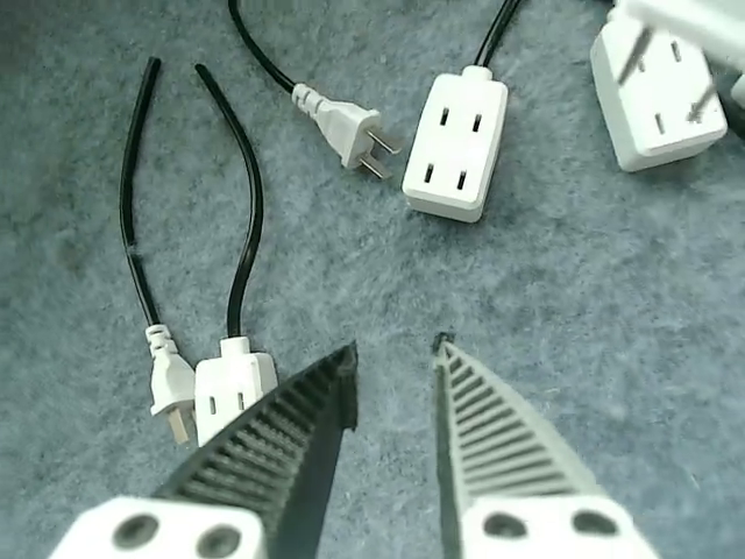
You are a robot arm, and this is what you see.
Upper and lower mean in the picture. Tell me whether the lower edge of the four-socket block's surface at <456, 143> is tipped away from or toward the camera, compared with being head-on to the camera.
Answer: toward the camera
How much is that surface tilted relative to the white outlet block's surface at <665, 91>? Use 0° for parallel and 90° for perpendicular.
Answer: 6 deg
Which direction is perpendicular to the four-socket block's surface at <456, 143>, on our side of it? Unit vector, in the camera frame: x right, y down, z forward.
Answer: x=-0.18, y=-0.18, z=-0.97
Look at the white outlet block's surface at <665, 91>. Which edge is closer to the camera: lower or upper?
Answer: the lower edge
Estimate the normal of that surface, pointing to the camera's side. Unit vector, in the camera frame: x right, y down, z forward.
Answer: x=-0.17, y=-0.08, z=-0.98
